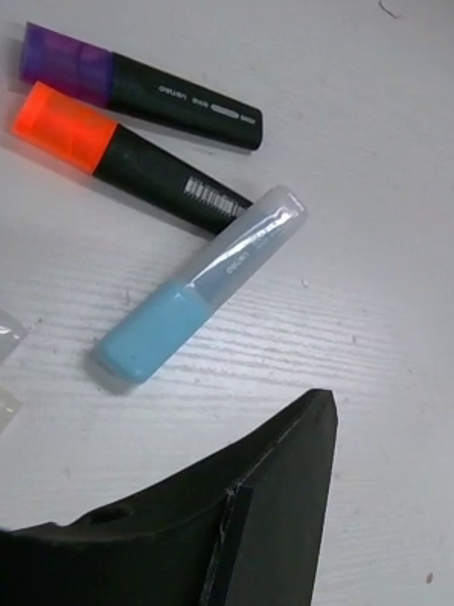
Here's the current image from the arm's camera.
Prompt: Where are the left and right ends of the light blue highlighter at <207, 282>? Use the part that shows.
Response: <109, 371> and <298, 199>

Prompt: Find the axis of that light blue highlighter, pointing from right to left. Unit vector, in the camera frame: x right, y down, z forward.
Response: x=-0.65, y=0.66, z=-0.37

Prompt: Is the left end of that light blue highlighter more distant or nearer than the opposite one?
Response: nearer

